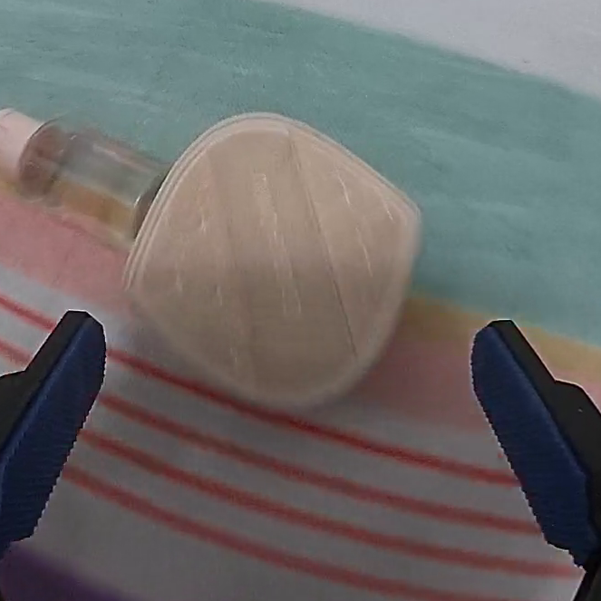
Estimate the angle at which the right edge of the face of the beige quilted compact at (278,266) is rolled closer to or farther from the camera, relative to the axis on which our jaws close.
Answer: Closer by 3°.
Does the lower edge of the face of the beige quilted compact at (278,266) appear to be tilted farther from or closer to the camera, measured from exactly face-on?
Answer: Closer.
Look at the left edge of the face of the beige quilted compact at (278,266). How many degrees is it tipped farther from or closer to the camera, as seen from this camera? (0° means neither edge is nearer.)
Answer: Farther by 3°.
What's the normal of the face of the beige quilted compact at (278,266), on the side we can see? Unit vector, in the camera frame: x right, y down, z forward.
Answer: (-0.01, -0.17, -0.98)
